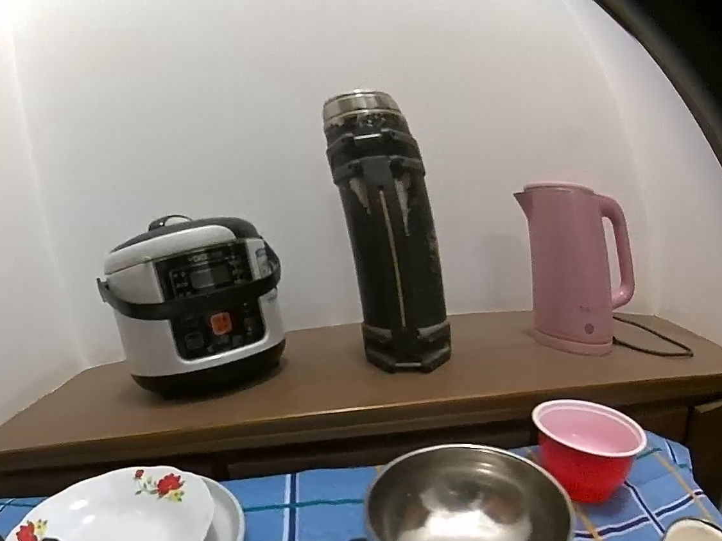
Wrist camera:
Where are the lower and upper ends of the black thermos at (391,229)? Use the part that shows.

(407,373) and (355,90)

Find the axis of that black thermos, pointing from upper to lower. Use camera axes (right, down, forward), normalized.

[0.12, 0.99, 0.06]

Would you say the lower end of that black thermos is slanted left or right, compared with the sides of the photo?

right

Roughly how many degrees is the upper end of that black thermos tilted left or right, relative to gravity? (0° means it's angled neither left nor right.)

0°

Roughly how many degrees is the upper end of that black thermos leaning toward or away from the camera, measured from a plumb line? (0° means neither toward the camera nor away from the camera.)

away by 1°

